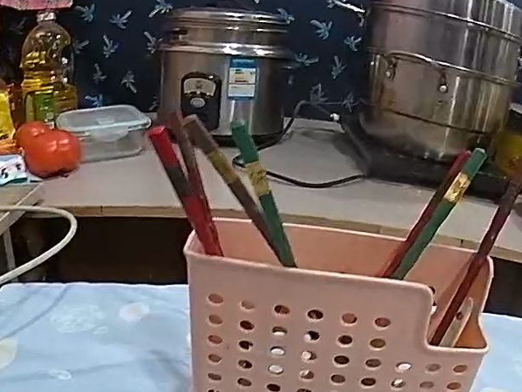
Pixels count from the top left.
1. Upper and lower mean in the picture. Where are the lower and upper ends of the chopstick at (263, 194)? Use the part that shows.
(289, 268) and (236, 120)
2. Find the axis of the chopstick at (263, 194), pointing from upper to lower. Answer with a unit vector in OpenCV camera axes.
x=0.26, y=0.75, z=0.61
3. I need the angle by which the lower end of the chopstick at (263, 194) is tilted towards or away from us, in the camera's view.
39° away
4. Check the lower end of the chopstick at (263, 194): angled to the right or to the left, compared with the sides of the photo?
right
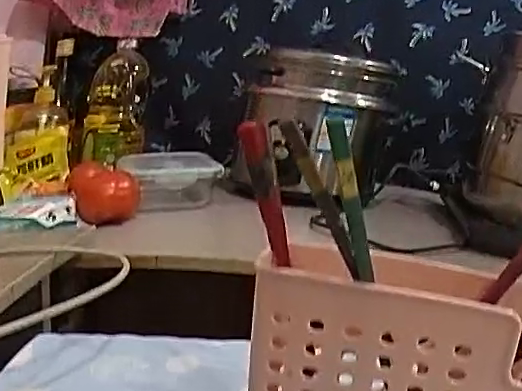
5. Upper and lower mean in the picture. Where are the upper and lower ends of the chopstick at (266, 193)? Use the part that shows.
(248, 120) and (285, 267)
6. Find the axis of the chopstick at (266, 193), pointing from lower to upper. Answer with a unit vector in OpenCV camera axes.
x=-0.25, y=-0.86, z=-0.44
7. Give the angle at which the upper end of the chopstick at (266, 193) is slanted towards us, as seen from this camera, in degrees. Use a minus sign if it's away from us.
27
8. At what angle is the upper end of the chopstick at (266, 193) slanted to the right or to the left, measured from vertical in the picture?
14° left
